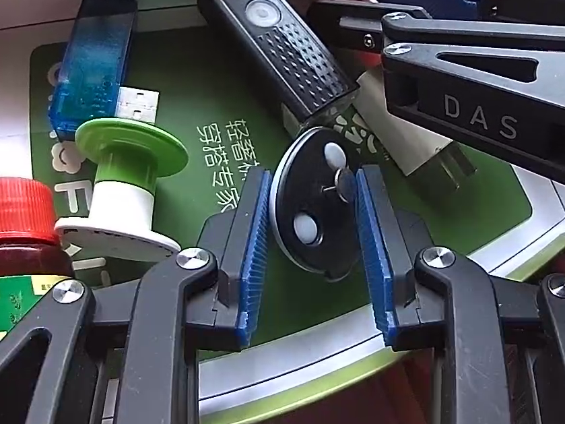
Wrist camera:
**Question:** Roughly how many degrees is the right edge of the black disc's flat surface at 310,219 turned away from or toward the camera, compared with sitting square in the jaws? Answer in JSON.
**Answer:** {"direction": "away", "degrees": 38}

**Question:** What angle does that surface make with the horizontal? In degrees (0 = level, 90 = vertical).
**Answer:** 23°

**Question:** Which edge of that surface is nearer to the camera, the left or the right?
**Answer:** left

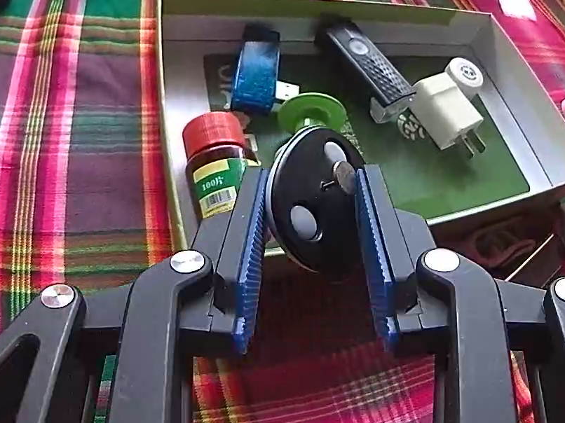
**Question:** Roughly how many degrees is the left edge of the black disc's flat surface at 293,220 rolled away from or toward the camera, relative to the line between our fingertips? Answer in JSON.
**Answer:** {"direction": "toward", "degrees": 29}

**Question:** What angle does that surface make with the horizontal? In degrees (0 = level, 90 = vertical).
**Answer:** 26°

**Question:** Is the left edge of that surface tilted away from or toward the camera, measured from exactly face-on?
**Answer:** toward

